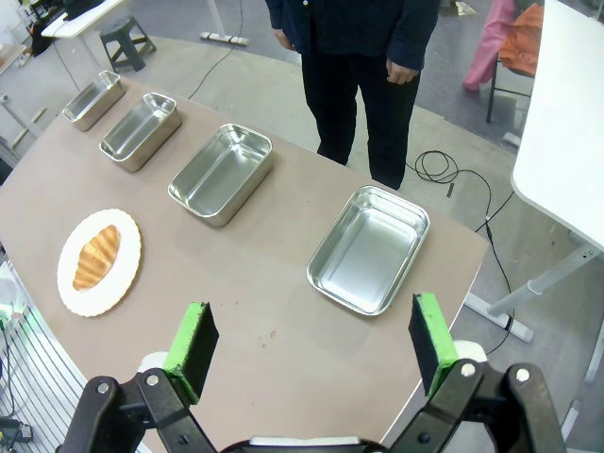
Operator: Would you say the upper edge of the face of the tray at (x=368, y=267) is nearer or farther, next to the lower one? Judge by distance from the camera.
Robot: farther
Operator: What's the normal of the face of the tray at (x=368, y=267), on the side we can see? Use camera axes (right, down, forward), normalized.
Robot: x=-0.12, y=-0.42, z=-0.90
